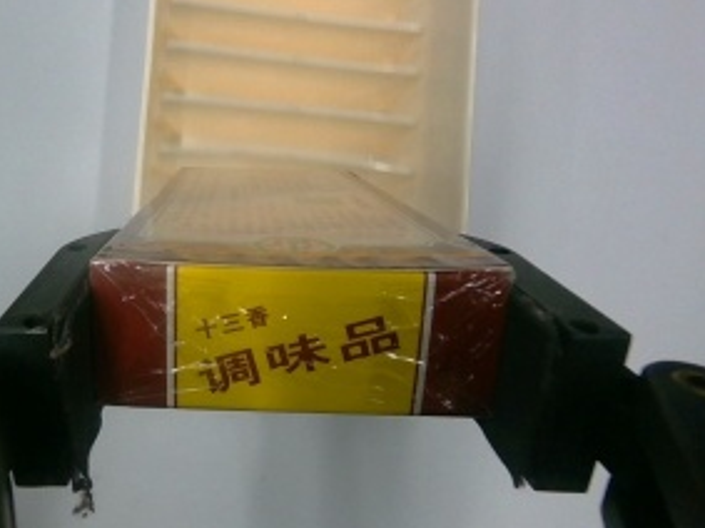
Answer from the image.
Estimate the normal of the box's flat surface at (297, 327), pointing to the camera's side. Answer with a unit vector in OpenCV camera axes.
[0.19, 0.30, -0.93]
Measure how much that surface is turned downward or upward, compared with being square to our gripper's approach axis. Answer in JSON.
{"direction": "up", "degrees": 2}
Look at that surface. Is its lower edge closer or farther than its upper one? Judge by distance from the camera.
farther
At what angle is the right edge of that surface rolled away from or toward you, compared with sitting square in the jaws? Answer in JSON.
{"direction": "toward", "degrees": 2}
